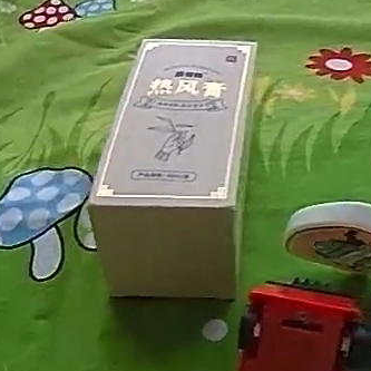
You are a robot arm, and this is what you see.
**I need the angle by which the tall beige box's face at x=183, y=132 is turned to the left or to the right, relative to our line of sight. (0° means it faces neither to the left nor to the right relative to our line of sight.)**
left by 4°

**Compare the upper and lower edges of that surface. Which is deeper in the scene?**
upper

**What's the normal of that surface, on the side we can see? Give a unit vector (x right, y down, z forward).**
x=-0.06, y=-0.70, z=-0.72

